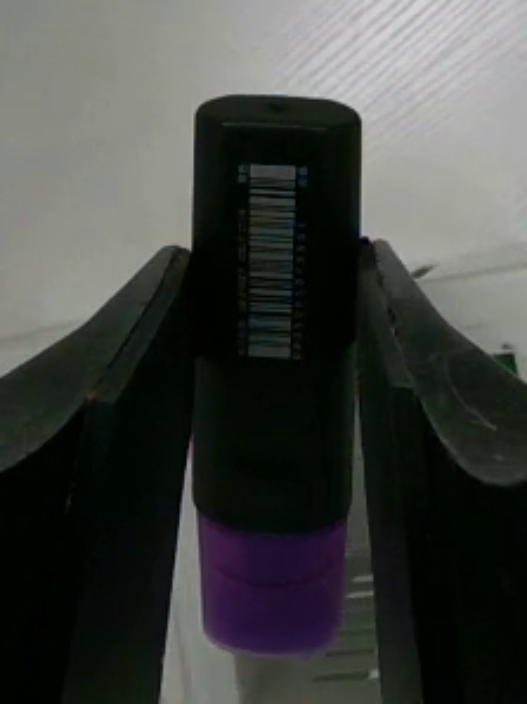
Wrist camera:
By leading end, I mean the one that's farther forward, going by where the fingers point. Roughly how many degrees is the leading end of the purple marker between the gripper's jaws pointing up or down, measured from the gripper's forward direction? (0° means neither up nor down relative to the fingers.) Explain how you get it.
Ends: upper (269, 97); lower (281, 656)
Axis, lower to upper (right, down, forward): x=-0.03, y=-0.87, z=-0.48
Fingers: x=0.02, y=-0.89, z=0.46
Result: 56 deg up
